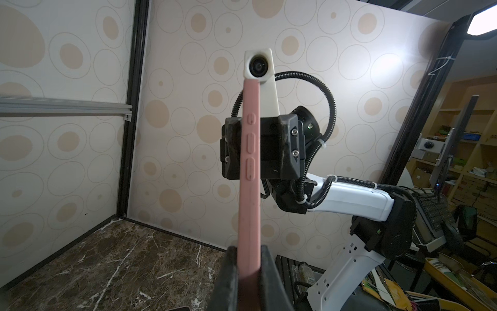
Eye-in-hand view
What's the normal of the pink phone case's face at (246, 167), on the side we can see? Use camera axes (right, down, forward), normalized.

x=-0.03, y=-0.37, z=-0.93

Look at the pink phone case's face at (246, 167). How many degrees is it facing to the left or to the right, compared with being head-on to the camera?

To the left by 2 degrees.

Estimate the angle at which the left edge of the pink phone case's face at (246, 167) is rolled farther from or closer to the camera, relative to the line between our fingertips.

Farther from the camera by 3 degrees.

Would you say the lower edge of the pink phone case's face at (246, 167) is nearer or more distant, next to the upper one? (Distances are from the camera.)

Nearer.

